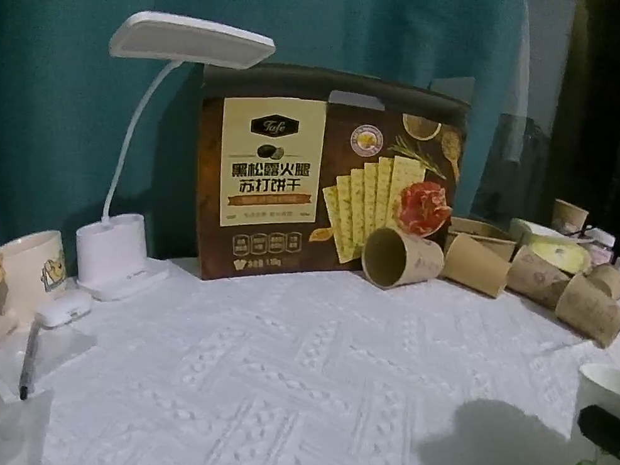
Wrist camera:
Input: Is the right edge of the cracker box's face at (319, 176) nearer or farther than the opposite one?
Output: farther
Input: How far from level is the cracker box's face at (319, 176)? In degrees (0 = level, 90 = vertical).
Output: 89°
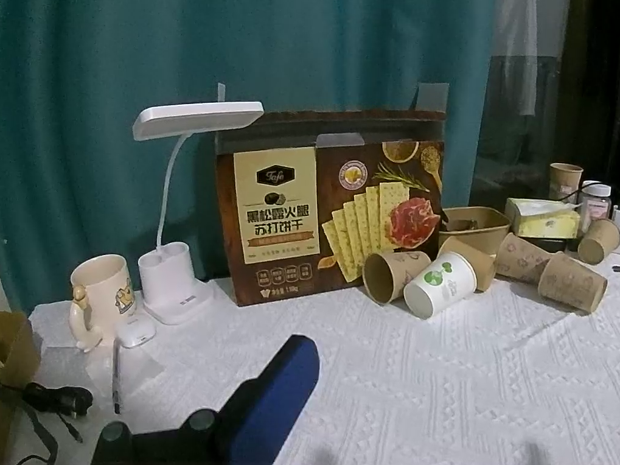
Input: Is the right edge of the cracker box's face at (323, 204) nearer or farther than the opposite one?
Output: farther
